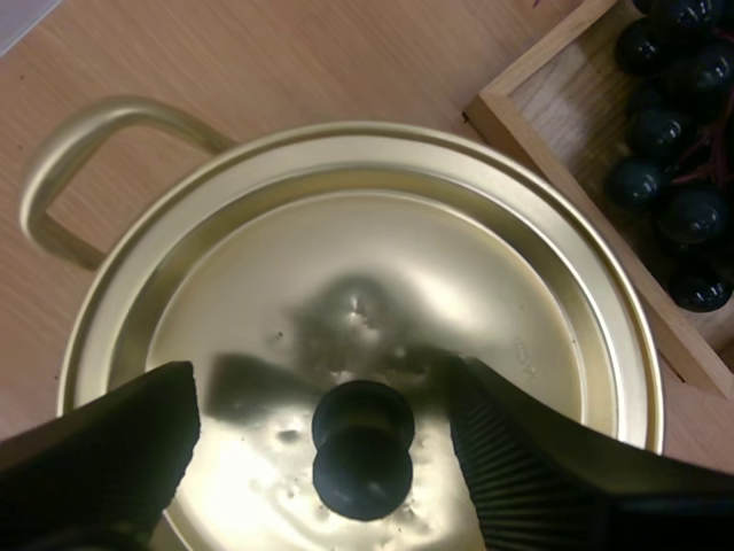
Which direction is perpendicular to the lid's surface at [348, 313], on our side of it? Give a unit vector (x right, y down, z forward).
[-0.02, 0.05, -1.00]
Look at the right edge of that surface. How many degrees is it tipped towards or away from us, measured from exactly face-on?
towards by 3°
